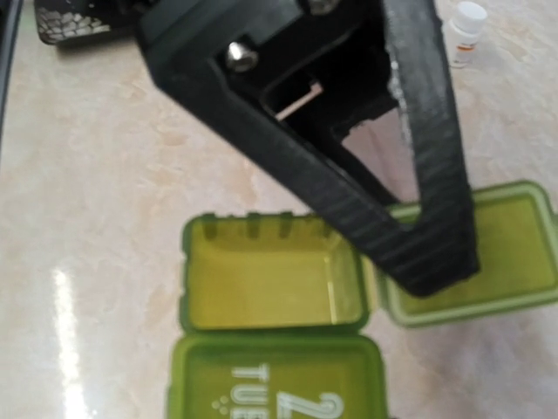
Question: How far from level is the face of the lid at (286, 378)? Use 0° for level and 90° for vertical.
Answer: 8°

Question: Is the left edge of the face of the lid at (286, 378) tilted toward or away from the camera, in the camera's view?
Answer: Toward the camera

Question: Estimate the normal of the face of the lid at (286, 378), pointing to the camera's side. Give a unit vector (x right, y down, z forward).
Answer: x=0.16, y=-0.43, z=-0.89

